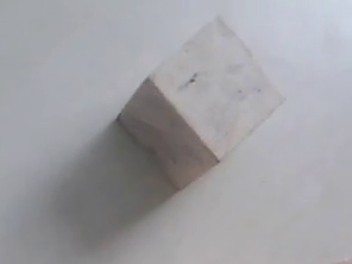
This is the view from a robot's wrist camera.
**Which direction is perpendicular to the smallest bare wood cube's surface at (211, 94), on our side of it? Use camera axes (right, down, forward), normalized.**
[0.36, -0.35, -0.86]

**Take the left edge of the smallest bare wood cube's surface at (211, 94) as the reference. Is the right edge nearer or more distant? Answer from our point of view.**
More distant.

